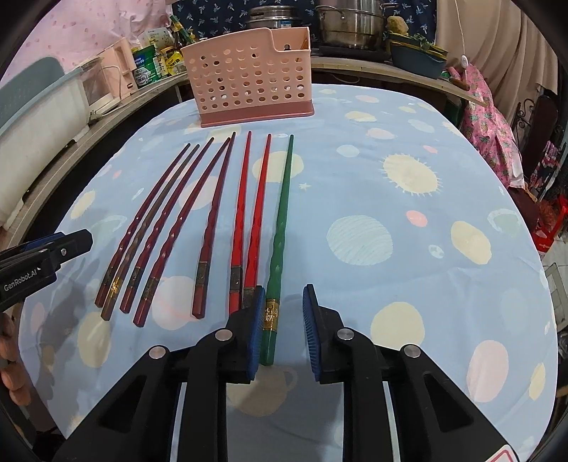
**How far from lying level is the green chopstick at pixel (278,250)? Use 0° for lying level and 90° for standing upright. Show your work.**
Ends: lower (266,365); upper (291,135)
Axis, upper to lower (right, down, forward): x=-0.08, y=0.78, z=-0.62
Up: x=-0.10, y=-0.62, z=-0.78
Result: 0 deg

